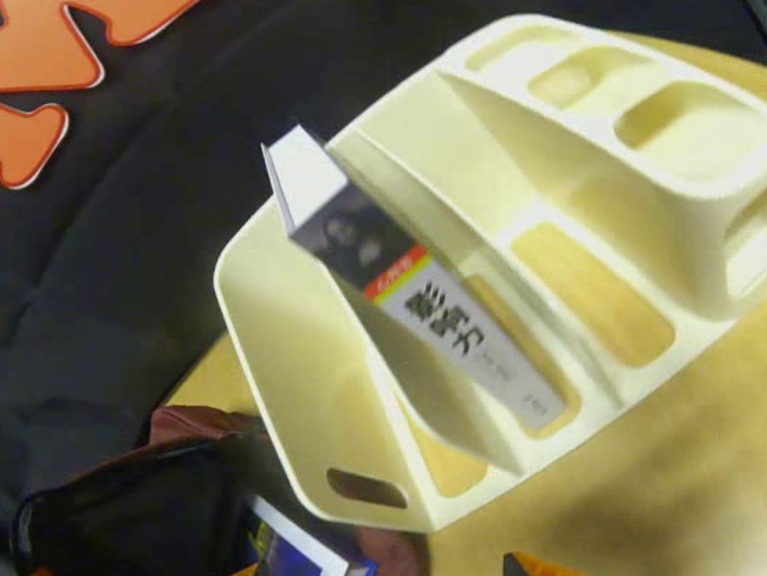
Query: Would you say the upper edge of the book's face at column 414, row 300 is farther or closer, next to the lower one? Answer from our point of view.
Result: Closer
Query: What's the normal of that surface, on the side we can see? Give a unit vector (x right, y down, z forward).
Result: x=0.30, y=0.54, z=-0.78
